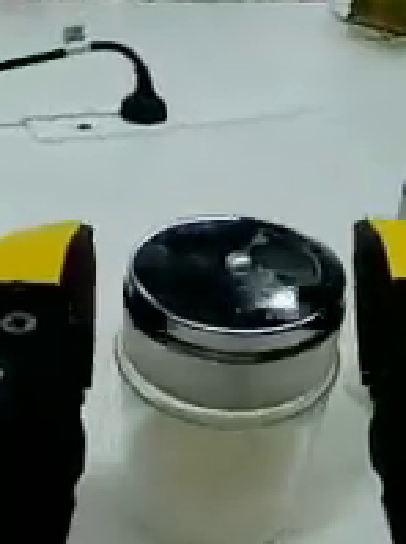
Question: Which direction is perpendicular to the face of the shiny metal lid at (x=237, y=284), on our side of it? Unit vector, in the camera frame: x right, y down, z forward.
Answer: [0.05, -0.77, -0.64]

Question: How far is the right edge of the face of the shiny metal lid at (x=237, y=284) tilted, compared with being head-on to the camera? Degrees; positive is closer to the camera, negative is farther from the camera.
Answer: -7

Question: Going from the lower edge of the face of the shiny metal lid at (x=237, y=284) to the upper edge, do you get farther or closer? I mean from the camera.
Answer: farther

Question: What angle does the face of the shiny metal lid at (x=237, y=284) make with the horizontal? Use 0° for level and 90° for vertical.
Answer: 5°

